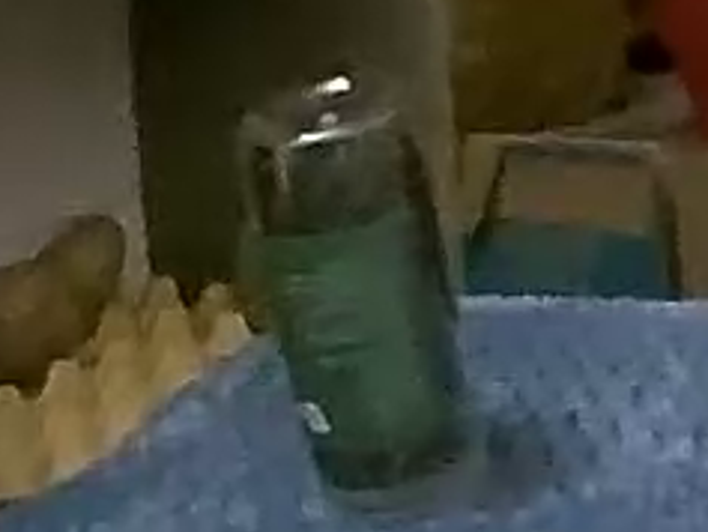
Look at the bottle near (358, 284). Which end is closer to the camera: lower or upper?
the upper end
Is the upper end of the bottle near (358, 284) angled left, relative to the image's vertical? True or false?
true
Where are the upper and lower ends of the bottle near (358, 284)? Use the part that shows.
(312, 80) and (411, 486)
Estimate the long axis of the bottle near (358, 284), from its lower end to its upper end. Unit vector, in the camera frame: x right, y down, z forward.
x=-0.26, y=-0.92, z=-0.30
